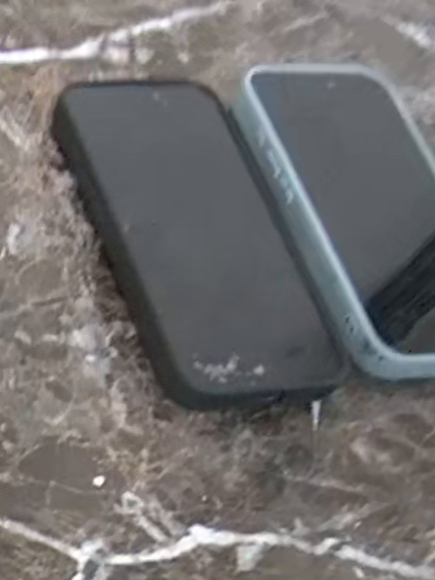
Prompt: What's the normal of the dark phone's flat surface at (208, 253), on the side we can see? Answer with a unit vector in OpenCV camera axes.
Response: x=0.50, y=-0.68, z=-0.54

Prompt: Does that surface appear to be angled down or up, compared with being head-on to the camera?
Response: Up.

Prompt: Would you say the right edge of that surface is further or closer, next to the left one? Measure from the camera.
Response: Further.

